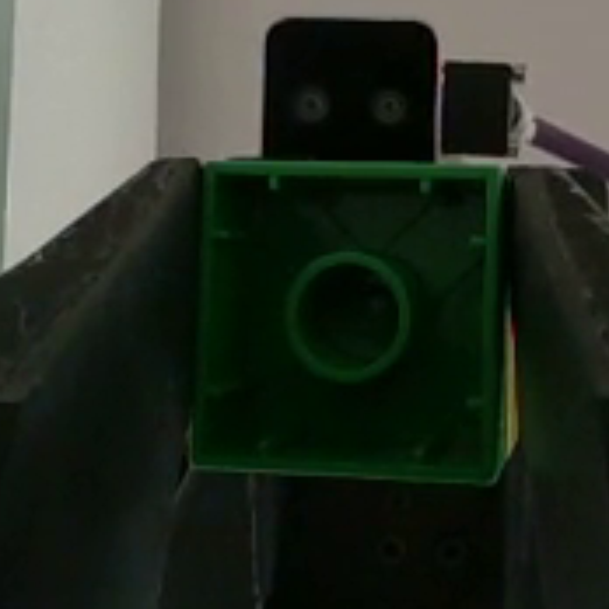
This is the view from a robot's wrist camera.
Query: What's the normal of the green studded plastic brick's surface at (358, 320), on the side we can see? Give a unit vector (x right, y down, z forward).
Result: (-0.22, 0.02, -0.98)
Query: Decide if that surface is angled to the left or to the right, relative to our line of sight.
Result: Left
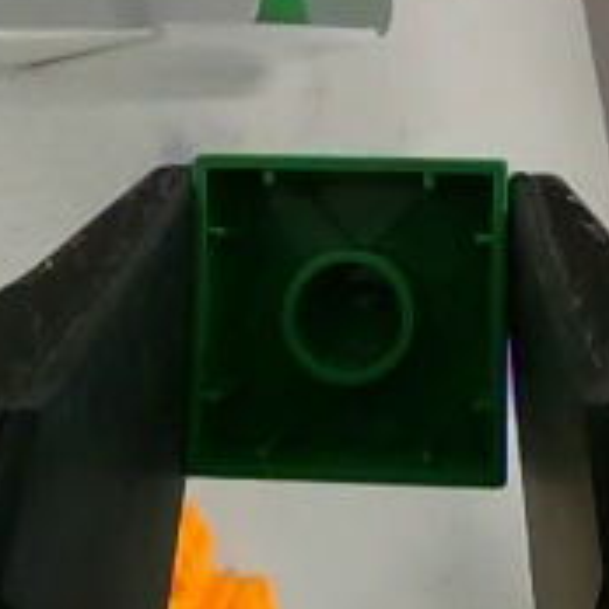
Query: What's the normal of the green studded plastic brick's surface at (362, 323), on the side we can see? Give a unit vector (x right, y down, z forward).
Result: (-0.11, 0.10, -0.99)
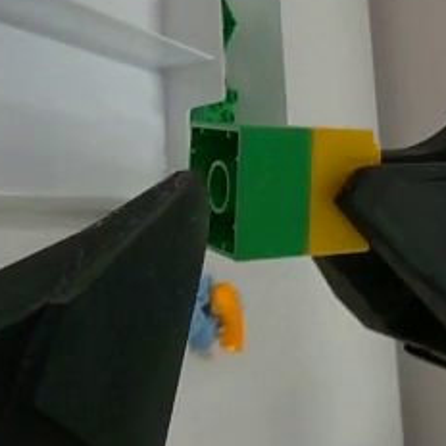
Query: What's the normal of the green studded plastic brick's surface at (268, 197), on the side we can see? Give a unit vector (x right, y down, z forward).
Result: (0.48, 0.09, -0.87)
